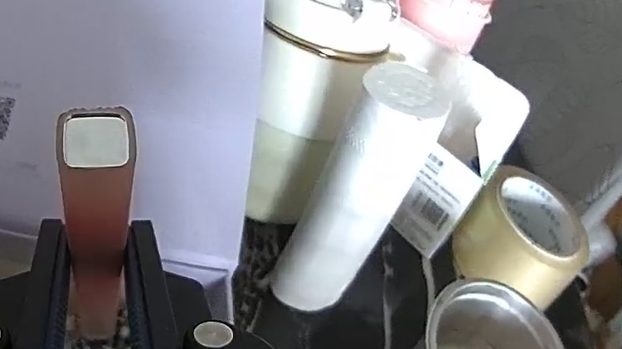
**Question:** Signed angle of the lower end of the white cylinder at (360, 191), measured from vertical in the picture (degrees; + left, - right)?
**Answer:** 28

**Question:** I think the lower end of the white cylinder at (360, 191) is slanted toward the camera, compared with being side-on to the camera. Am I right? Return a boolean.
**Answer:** false

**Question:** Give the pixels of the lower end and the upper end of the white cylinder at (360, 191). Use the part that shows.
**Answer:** (290, 308) and (417, 68)

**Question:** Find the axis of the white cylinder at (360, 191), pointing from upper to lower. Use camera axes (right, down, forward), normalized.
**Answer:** [-0.33, 0.74, 0.58]

